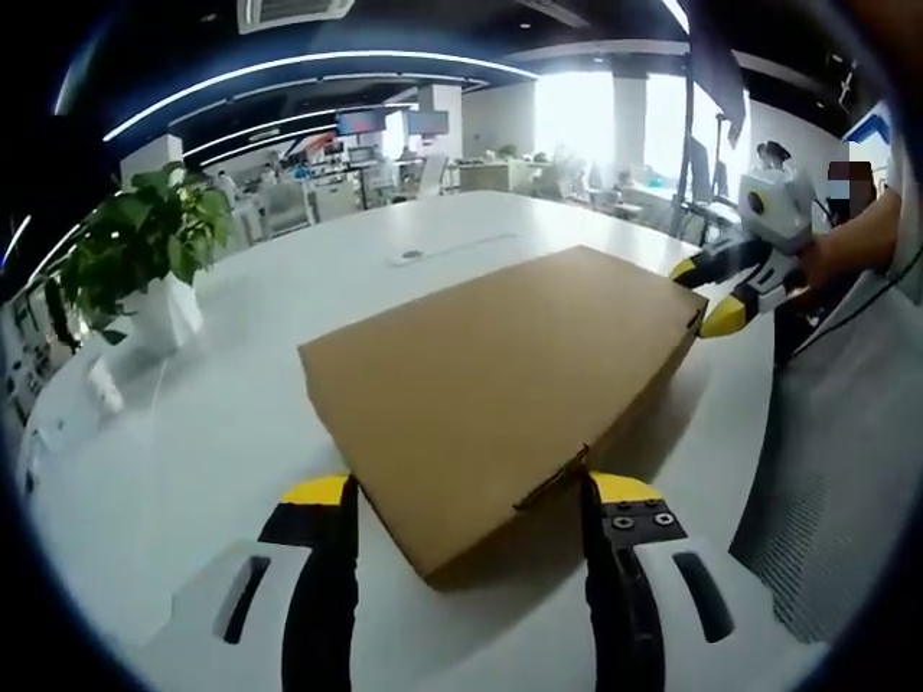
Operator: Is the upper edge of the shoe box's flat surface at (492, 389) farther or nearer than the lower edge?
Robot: Farther.
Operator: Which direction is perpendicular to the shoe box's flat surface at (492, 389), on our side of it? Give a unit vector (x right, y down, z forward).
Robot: x=-0.04, y=-0.79, z=-0.61
